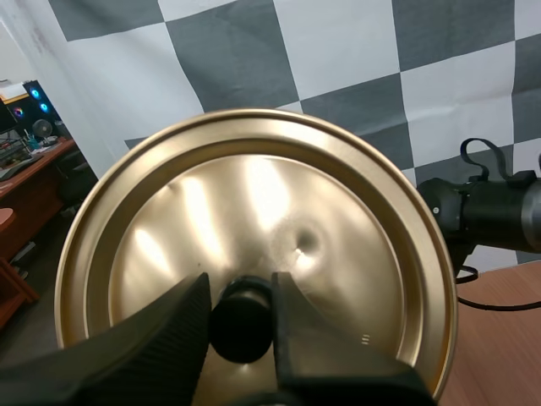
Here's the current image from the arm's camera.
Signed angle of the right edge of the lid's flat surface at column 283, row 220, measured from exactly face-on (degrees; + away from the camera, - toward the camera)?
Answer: -1
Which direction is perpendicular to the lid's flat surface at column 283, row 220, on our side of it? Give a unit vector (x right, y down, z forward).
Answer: x=-0.06, y=-0.04, z=-1.00
